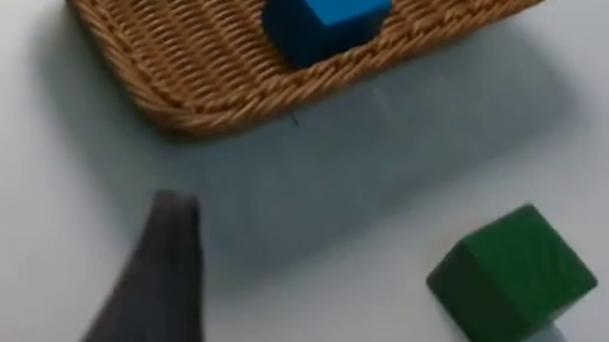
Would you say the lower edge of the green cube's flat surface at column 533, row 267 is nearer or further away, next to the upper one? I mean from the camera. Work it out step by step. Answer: Normal (right, down, forward): (0.26, -0.50, -0.83)
Result: Nearer.
